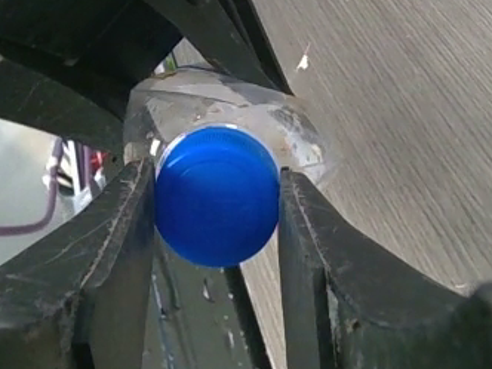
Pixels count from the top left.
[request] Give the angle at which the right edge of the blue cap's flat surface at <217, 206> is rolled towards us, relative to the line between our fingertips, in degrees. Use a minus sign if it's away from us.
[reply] -2
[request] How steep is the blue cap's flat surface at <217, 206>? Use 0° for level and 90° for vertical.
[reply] 57°.
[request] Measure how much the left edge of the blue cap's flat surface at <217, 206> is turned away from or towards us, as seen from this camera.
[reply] 1° towards us.
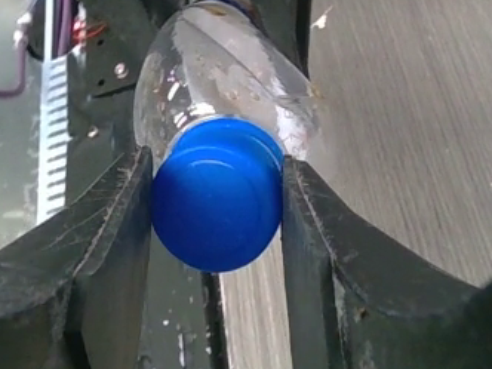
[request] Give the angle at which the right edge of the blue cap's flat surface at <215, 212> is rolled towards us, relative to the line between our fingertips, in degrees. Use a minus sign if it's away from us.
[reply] 5
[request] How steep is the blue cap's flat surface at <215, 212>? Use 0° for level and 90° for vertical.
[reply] 40°.
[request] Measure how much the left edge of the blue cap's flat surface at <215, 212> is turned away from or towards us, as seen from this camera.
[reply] 7° away from us.
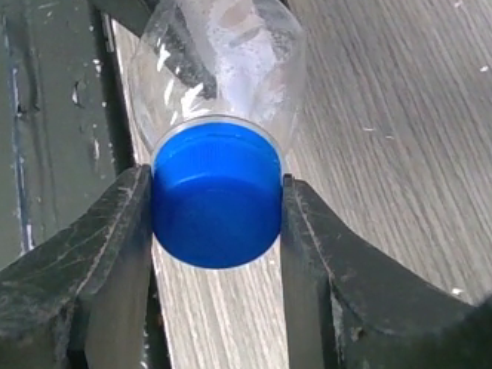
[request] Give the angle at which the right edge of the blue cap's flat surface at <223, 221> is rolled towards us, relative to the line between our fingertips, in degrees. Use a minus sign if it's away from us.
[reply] -1
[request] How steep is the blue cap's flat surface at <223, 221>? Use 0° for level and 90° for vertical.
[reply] 54°.
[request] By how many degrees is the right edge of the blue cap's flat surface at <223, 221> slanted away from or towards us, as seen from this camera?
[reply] 0°.
